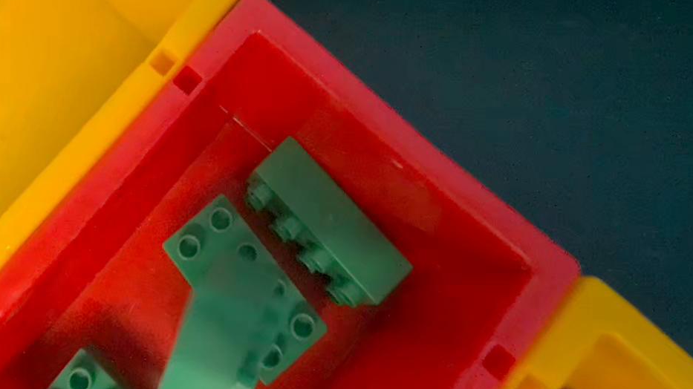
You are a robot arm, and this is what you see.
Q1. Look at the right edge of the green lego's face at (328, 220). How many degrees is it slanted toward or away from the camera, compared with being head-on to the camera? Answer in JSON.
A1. {"direction": "away", "degrees": 17}

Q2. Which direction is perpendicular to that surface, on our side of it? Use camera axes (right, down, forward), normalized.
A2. x=0.32, y=-0.14, z=-0.94

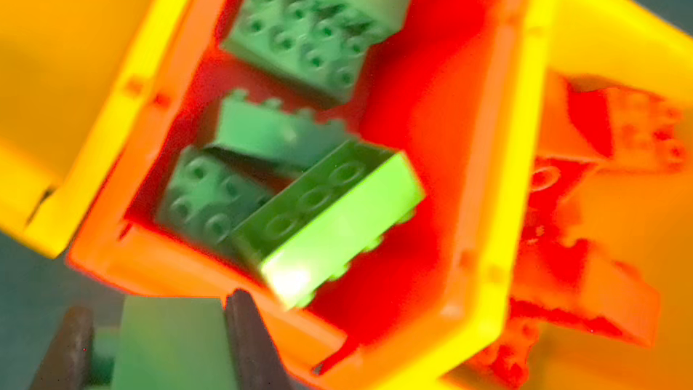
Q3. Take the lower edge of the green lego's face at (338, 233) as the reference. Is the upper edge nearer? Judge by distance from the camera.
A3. Yes

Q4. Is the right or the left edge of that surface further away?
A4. Right

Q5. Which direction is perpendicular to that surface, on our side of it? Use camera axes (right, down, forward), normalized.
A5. x=0.46, y=0.21, z=-0.86

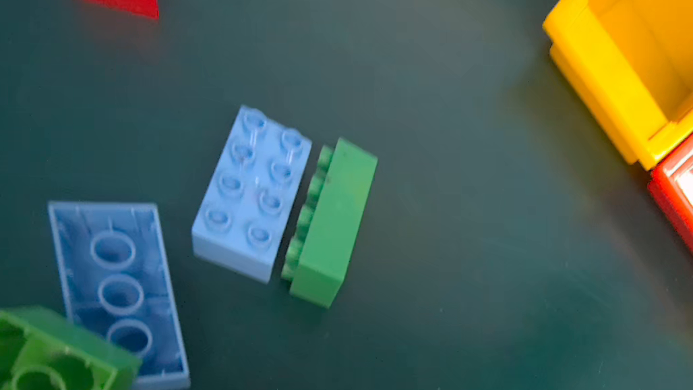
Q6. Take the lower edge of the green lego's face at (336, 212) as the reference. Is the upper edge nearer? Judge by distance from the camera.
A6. No

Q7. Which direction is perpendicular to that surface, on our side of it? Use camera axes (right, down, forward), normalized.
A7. x=0.23, y=-0.53, z=-0.82

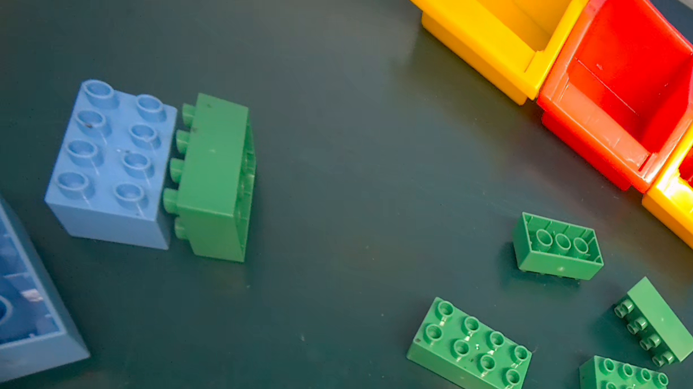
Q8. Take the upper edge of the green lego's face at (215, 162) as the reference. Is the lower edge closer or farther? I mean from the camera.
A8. Closer

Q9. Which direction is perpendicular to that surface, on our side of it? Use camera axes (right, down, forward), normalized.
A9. x=0.07, y=-0.67, z=-0.74

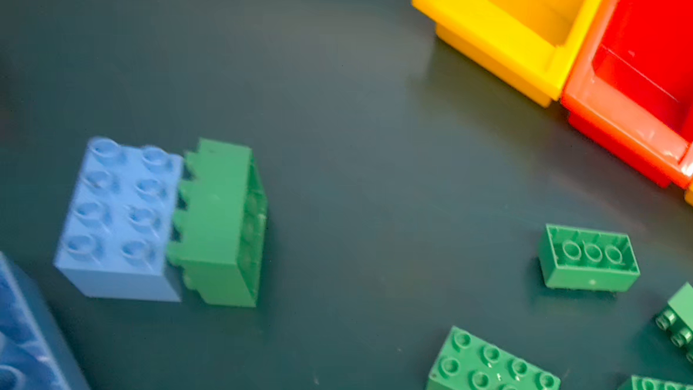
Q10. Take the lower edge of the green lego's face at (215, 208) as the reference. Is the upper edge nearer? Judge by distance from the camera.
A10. No

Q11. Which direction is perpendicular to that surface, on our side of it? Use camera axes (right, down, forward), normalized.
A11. x=-0.05, y=-0.69, z=-0.72

